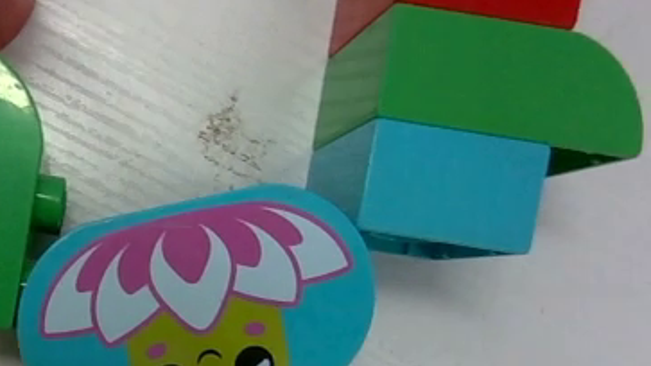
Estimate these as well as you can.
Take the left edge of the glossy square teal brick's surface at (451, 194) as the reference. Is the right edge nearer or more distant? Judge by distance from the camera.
more distant

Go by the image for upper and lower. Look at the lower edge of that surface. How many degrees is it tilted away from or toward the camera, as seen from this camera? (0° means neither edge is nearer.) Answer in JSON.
{"direction": "toward", "degrees": 5}

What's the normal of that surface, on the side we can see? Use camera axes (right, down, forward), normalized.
[0.34, -0.11, -0.93]

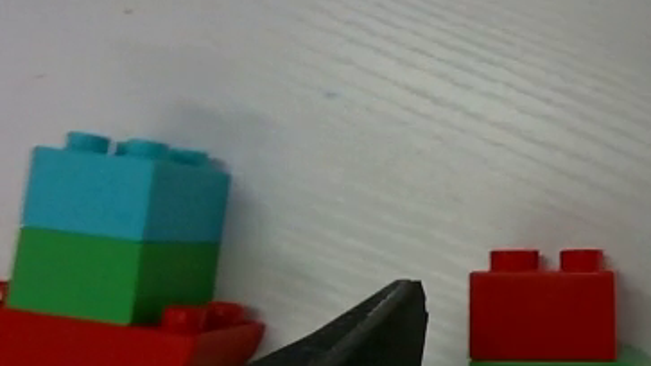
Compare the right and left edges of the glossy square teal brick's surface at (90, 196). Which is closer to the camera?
right

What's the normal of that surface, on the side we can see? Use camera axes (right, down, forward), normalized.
[-0.38, -0.11, -0.92]

